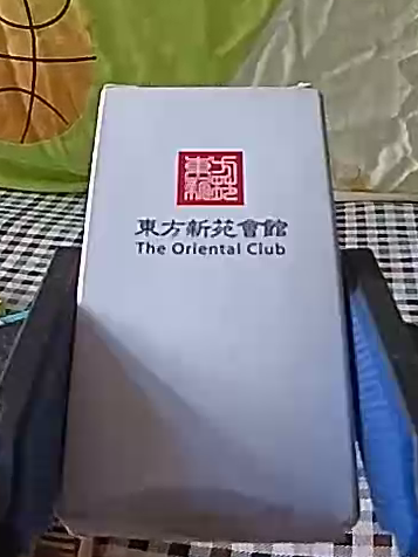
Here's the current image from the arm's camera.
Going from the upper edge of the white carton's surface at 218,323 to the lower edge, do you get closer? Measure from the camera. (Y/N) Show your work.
Normal (right, down, forward): (-0.01, -0.39, -0.92)
Result: Y
